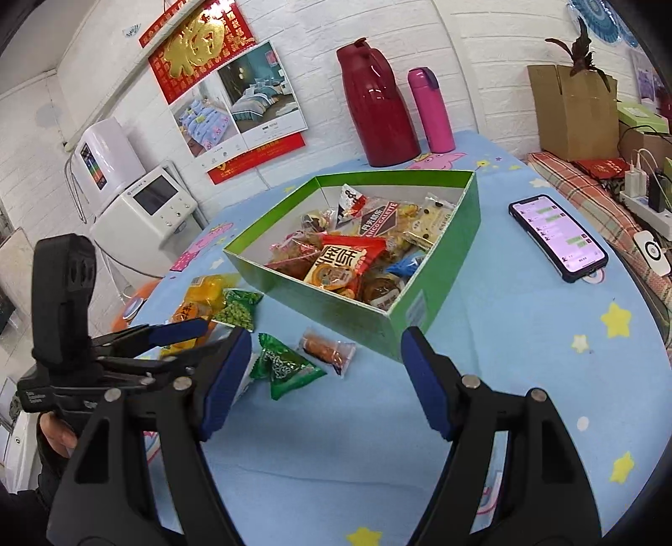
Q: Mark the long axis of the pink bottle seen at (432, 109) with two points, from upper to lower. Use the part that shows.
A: (417, 67) and (444, 153)
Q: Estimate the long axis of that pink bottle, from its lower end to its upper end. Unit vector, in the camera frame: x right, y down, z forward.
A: [-0.38, -0.70, -0.60]
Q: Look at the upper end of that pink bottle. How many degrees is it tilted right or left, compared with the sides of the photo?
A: 18 deg left
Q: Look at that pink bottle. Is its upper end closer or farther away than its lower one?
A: closer
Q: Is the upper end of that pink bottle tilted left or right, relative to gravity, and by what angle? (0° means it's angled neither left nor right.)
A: 1 deg left
